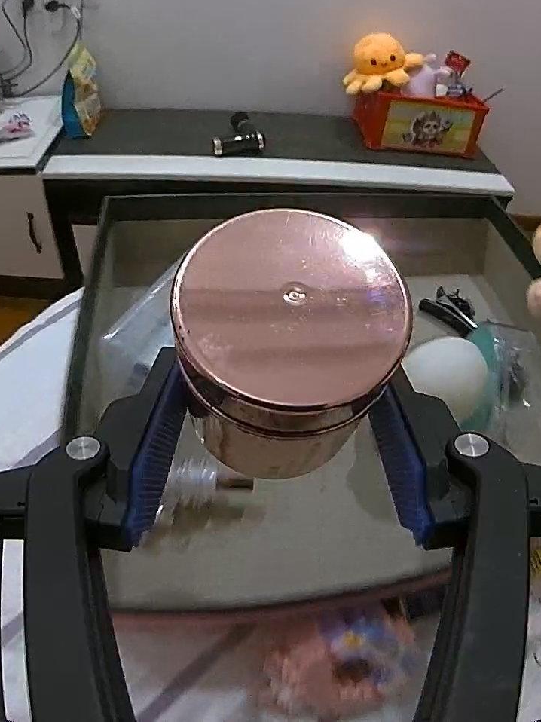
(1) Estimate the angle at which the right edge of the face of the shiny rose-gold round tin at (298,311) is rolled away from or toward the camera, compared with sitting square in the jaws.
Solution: 0 degrees
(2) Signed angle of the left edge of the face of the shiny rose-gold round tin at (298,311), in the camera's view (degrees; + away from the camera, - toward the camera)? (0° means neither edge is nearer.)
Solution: -4
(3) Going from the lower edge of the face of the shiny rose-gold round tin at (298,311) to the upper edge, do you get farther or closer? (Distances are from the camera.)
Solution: farther
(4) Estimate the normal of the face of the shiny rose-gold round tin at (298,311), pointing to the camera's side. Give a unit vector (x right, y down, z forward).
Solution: x=0.02, y=-0.42, z=-0.91
